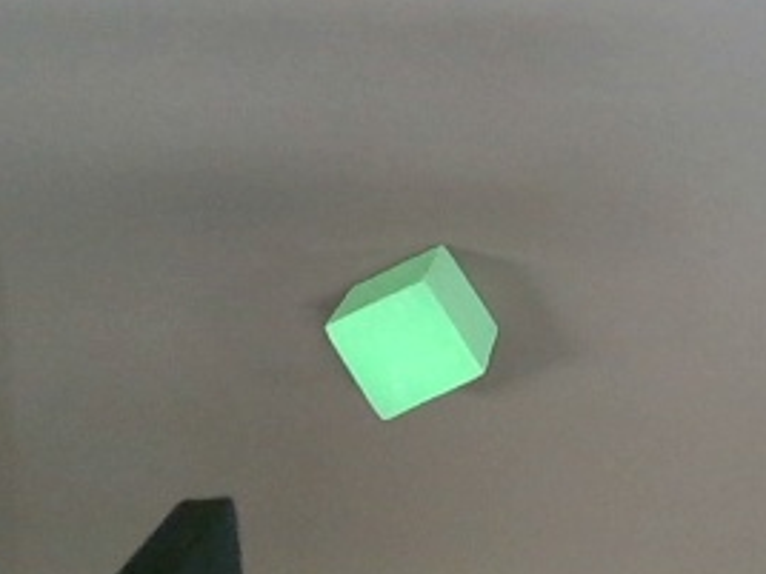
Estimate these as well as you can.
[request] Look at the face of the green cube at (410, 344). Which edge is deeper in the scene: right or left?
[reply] left
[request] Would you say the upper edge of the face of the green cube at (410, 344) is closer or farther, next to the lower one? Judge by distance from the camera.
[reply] closer
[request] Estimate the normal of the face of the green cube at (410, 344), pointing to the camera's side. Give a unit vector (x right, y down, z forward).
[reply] x=-0.26, y=0.32, z=-0.91
